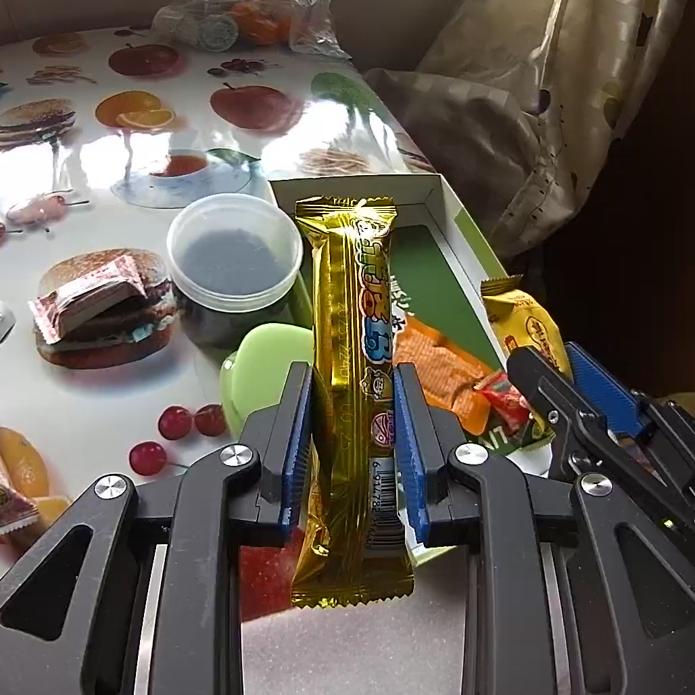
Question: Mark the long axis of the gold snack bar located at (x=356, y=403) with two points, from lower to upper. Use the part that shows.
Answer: (x=362, y=607) and (x=349, y=195)

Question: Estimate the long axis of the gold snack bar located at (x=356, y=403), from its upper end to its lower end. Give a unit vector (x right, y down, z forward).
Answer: x=0.03, y=0.98, z=-0.21

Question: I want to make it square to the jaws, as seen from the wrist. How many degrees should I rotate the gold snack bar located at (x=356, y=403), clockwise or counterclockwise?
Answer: Turn it 2 degrees clockwise

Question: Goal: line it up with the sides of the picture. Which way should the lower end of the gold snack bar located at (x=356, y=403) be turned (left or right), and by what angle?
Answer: Turn it 2 degrees left

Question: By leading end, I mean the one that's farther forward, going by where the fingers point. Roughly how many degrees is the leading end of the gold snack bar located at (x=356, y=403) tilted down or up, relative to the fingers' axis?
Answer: 52 degrees up

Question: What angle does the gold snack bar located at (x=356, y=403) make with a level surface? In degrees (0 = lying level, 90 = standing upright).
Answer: 13 degrees

